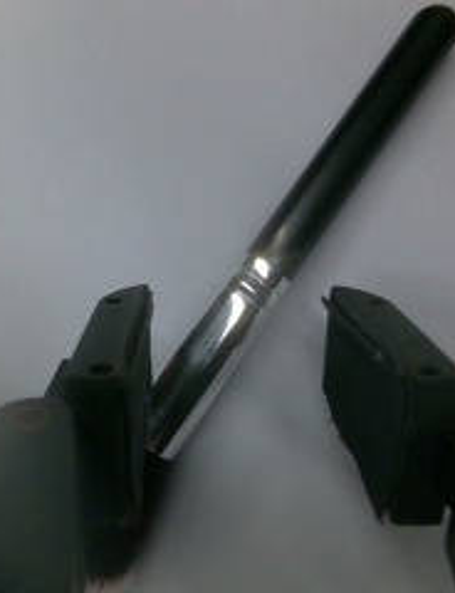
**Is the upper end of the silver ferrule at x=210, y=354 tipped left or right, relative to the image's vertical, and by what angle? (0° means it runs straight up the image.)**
33° right.

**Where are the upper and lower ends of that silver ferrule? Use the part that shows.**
x=270, y=262 and x=149, y=448

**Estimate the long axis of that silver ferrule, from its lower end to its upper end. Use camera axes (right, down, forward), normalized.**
x=0.54, y=-0.83, z=0.11

